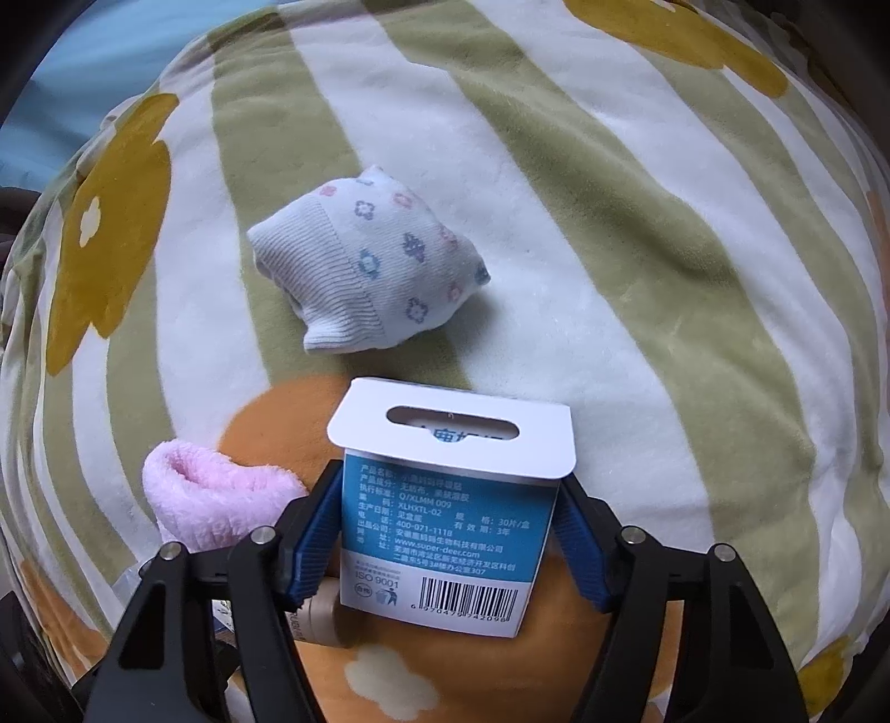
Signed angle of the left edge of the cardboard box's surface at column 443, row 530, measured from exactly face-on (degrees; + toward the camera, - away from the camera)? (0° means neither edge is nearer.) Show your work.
Normal (right, down, forward): (-0.09, -0.05, -0.99)
Result: -6

